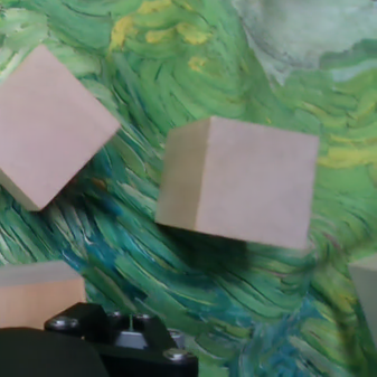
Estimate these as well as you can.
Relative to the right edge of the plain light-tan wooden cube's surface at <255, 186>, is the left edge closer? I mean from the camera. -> Yes
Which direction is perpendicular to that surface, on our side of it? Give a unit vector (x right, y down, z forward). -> x=0.38, y=-0.01, z=-0.92
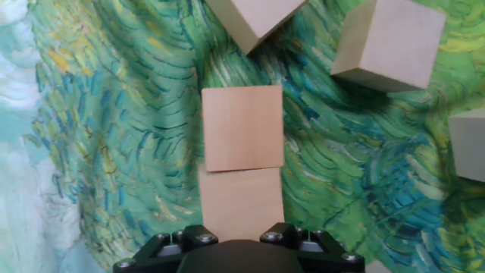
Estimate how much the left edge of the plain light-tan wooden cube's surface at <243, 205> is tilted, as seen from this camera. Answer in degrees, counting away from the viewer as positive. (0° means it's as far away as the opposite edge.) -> -7
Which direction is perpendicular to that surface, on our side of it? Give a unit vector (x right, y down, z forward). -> x=0.12, y=0.06, z=-0.99
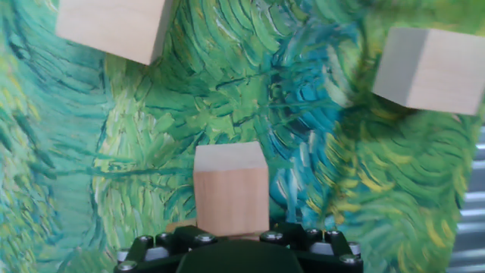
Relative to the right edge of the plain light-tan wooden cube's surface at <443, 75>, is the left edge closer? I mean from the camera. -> Yes
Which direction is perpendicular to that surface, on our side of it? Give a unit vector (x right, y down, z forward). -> x=0.10, y=0.35, z=-0.93
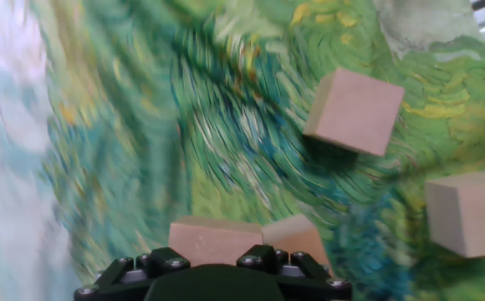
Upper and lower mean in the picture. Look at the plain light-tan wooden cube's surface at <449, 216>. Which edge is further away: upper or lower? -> Lower
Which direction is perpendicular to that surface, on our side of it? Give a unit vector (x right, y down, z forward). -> x=-0.99, y=0.15, z=-0.03
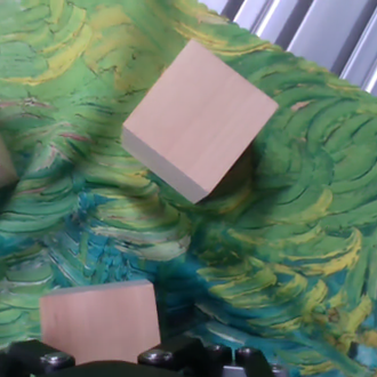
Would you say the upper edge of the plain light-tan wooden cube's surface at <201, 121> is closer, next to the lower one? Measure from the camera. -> No
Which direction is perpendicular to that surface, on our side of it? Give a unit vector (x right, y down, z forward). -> x=0.13, y=-0.12, z=-0.98
